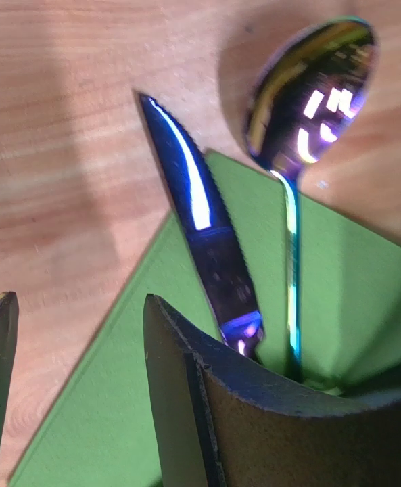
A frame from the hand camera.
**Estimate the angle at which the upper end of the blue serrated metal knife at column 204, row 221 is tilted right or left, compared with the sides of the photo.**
21 degrees left

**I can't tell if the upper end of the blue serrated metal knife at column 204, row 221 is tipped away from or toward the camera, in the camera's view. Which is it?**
toward

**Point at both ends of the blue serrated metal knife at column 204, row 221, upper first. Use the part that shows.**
column 153, row 86 and column 255, row 358

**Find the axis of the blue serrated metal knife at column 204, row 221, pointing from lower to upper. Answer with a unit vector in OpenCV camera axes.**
(-0.30, -0.79, -0.53)

